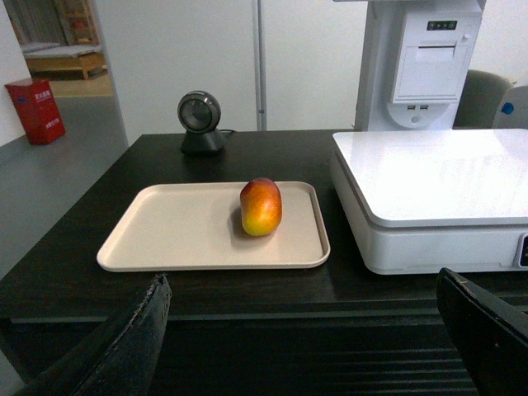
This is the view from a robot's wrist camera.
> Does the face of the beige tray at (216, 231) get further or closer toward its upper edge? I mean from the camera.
Further.
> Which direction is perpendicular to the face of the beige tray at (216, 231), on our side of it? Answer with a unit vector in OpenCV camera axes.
[-0.05, -0.86, -0.51]
